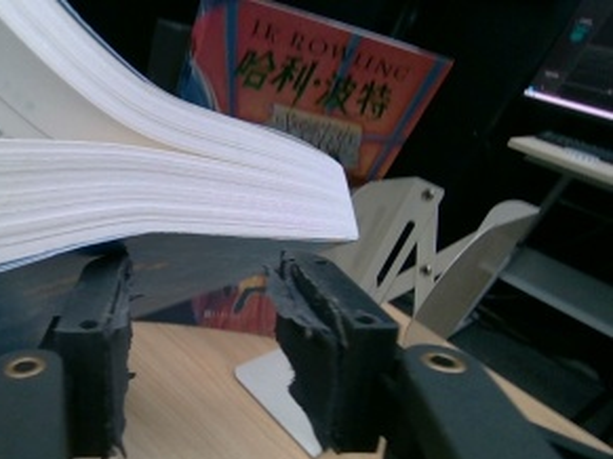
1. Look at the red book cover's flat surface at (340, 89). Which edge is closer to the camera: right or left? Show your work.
Normal (right, down, forward): [0.38, 0.56, -0.73]
Result: left
